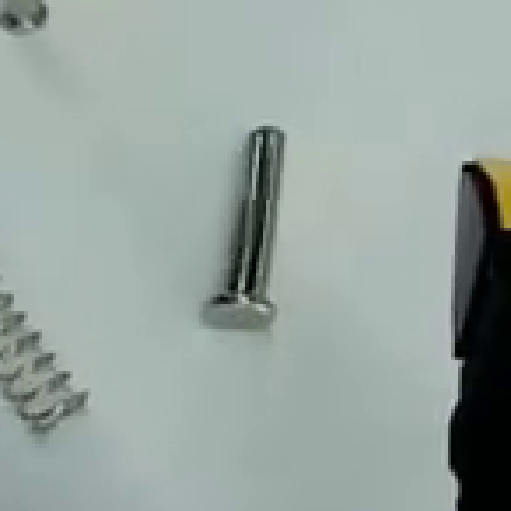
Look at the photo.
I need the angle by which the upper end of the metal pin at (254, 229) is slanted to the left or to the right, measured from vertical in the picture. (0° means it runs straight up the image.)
to the right by 7 deg
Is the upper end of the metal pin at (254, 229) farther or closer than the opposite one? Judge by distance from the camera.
farther
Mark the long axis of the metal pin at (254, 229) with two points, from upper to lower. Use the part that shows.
(266, 127) and (240, 330)
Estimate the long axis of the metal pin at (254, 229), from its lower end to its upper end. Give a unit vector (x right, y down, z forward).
[0.08, -0.85, 0.52]
